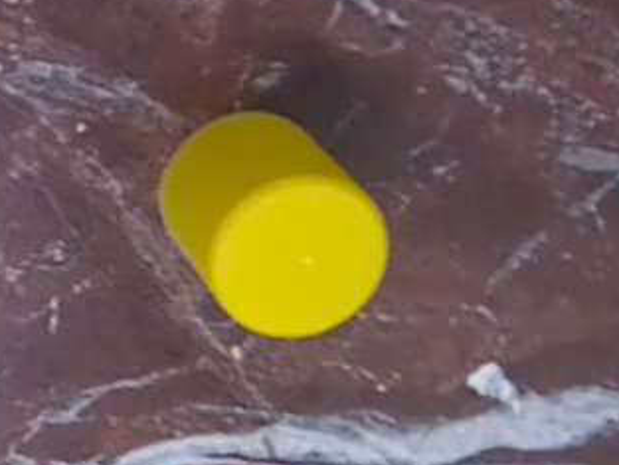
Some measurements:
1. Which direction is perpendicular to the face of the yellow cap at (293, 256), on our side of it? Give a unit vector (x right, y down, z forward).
x=0.33, y=0.40, z=-0.85
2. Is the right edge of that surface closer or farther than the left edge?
Farther
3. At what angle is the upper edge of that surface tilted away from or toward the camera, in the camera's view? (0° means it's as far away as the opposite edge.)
Toward by 26°
